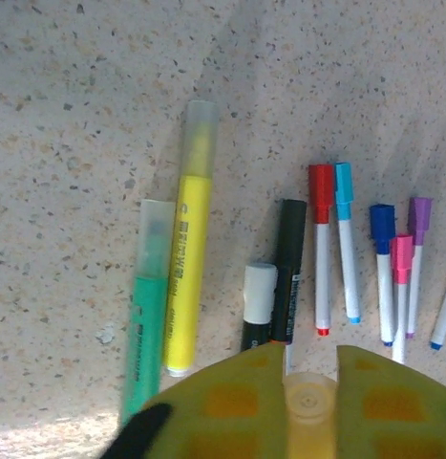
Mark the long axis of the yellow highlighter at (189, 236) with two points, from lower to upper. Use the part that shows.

(175, 376) and (204, 101)

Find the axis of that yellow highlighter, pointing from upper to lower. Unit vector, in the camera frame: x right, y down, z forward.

x=-0.11, y=0.99, z=0.08

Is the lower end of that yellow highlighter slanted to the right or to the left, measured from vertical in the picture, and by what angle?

left by 6 degrees

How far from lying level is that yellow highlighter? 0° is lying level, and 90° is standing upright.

0 degrees

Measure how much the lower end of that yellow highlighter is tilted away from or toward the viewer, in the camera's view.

away by 7 degrees

